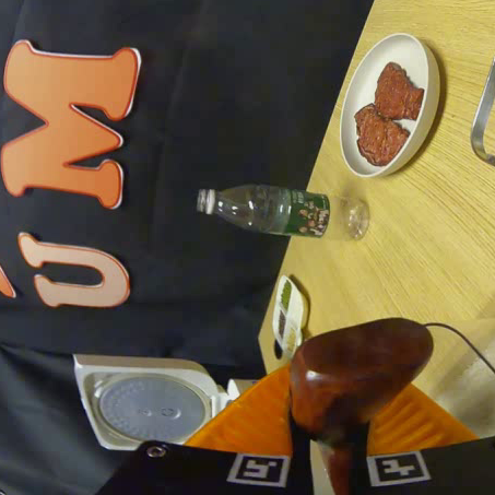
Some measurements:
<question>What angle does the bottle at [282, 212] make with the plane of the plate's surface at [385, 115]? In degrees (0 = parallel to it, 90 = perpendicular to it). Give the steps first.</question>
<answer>Ends: right [368, 224]; left [197, 199]
Axis, left to right (right, down, forward): x=0.99, y=0.14, z=0.08
Other normal: x=-0.97, y=-0.09, z=-0.23
Result: 81°.</answer>
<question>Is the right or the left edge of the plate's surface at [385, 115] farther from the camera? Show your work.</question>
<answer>Normal (right, down, forward): x=-0.97, y=-0.09, z=-0.23
Result: Left.</answer>
